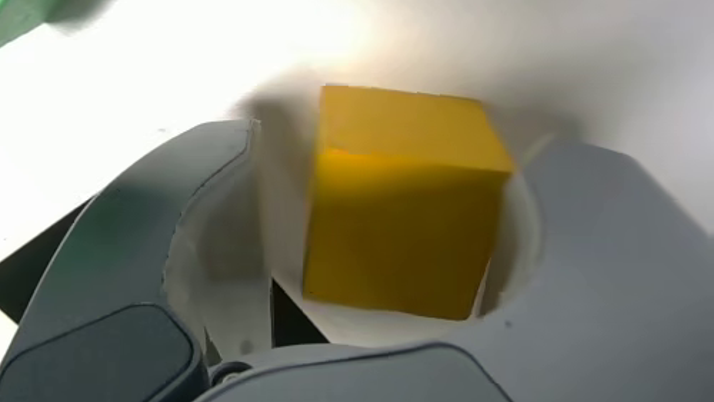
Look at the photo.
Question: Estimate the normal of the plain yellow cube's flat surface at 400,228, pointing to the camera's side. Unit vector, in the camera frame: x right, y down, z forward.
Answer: [-0.05, 0.47, -0.88]

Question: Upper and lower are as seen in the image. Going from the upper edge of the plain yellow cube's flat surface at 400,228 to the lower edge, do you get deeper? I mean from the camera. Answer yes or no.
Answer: yes

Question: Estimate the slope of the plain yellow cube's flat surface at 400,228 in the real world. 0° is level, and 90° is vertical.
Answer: 5°

